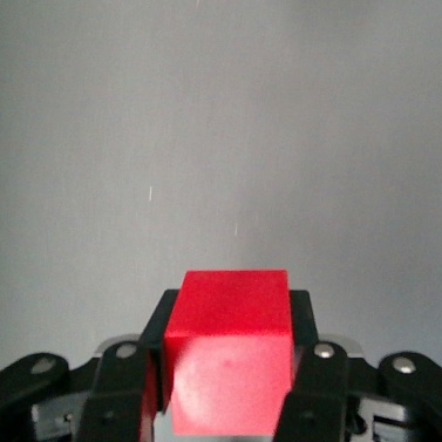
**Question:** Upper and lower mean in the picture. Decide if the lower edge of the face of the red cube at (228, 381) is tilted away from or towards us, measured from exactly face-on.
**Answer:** Away

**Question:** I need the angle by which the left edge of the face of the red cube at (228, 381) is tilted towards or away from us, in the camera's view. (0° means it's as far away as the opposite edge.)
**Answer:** Away by 7°

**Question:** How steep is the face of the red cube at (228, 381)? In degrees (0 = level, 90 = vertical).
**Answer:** 11°

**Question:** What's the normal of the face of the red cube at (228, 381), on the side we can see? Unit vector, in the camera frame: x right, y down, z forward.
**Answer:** [-0.11, 0.30, -0.95]

